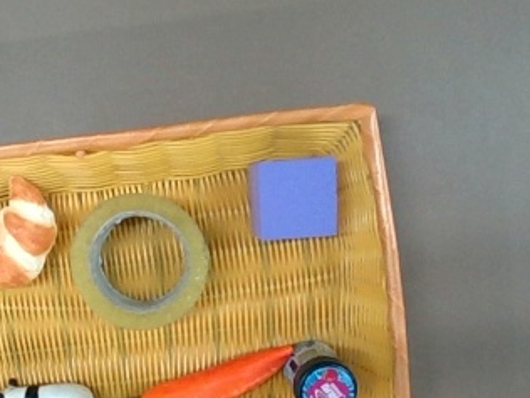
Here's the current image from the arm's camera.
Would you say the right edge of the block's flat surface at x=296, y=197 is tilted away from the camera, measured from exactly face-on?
Yes.
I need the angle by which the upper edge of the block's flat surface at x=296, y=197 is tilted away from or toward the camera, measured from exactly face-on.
Away from the camera by 1 deg.
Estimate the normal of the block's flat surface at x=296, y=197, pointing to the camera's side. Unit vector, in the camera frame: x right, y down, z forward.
(0.10, -0.01, -0.99)
